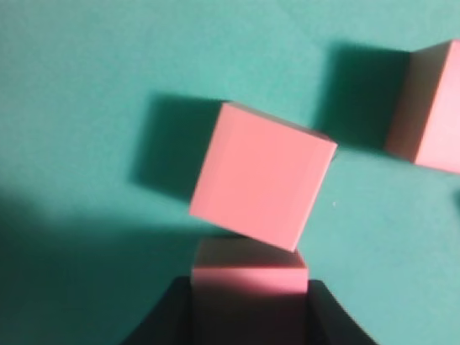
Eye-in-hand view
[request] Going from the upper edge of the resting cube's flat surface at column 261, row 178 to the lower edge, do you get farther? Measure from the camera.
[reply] yes
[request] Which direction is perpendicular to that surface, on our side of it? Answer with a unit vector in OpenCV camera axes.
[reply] [-0.13, 0.20, -0.97]
